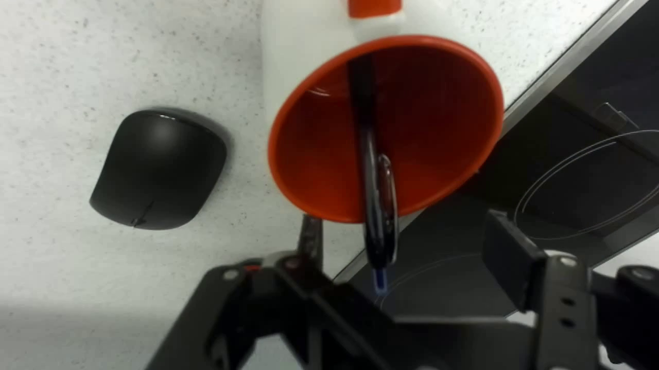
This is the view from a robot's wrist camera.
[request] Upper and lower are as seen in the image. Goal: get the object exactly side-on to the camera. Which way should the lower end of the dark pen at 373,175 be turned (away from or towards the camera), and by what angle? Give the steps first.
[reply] Ends: lower 389,290; upper 357,58
Axis, upper to lower (right, down, forward): x=0.13, y=0.99, z=-0.08
Result: Turn it 6 degrees away from the camera
